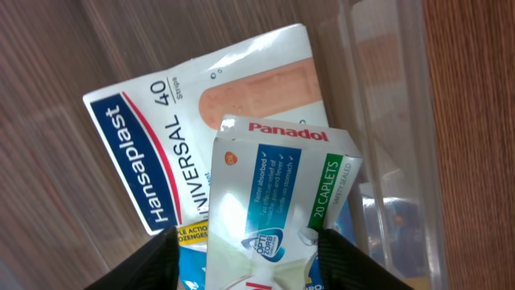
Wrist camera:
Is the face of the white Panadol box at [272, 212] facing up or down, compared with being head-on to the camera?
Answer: down
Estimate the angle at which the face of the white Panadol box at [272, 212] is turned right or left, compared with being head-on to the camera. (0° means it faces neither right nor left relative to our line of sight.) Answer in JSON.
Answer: {"direction": "left", "degrees": 2}
